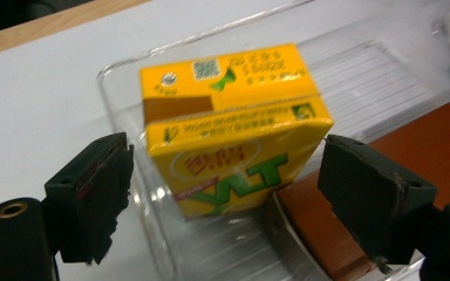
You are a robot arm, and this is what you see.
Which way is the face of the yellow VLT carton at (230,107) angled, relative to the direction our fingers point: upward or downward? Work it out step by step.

Normal (right, down, forward): (0.02, -0.44, -0.90)
Fingers: (-0.08, -0.32, 0.94)
Result: Upward

